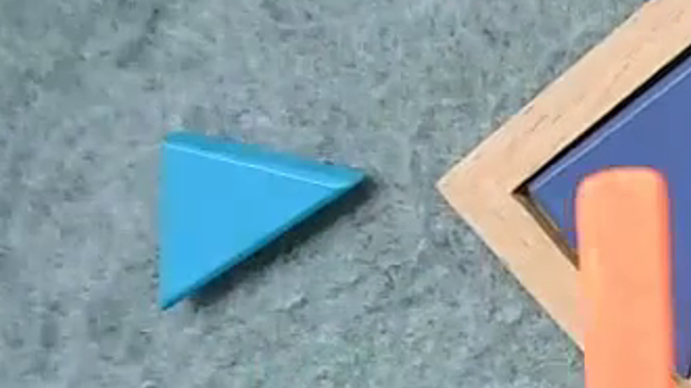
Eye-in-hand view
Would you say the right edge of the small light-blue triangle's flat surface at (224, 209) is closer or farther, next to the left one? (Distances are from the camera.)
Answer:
Closer
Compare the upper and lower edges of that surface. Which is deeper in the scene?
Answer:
Lower
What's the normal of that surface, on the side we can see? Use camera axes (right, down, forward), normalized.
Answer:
[-0.30, 0.24, -0.92]
